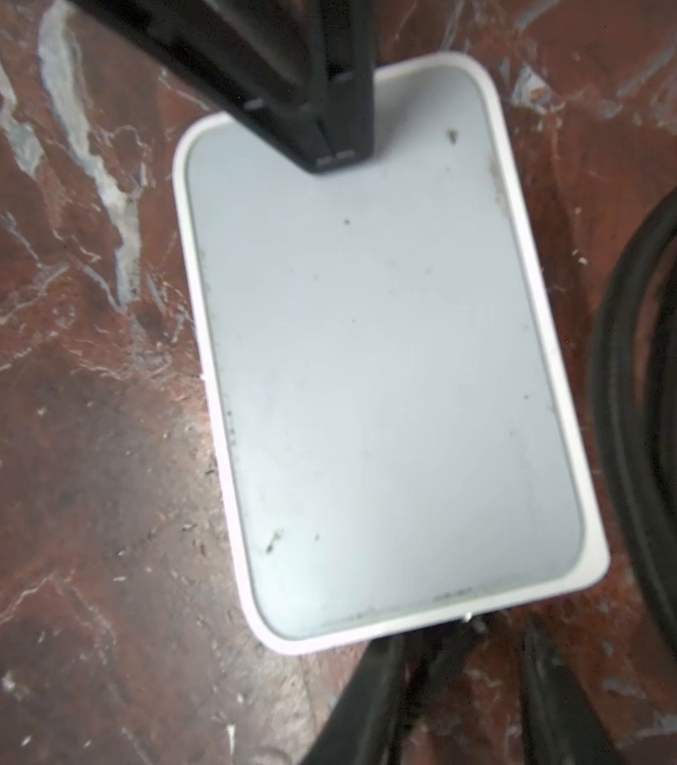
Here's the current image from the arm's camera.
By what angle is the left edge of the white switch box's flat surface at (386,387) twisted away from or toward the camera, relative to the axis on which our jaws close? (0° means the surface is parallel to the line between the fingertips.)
Away by 4°.
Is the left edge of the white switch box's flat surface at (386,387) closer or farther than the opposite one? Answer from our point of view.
Farther.
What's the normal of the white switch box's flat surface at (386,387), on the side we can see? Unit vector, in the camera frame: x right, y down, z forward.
(-0.32, -0.11, -0.94)
